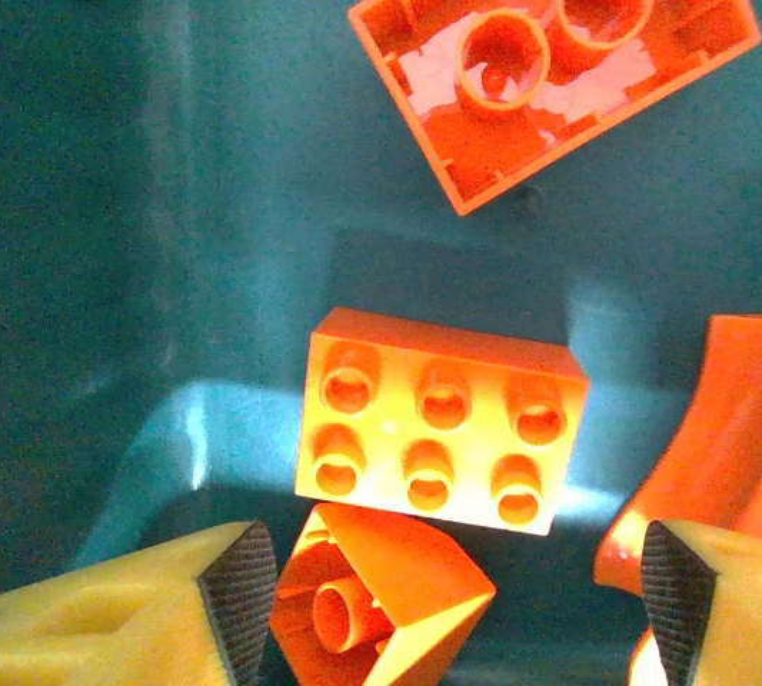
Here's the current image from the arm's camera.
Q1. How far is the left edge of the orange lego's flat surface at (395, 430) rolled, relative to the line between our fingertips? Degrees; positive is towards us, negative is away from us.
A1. -1

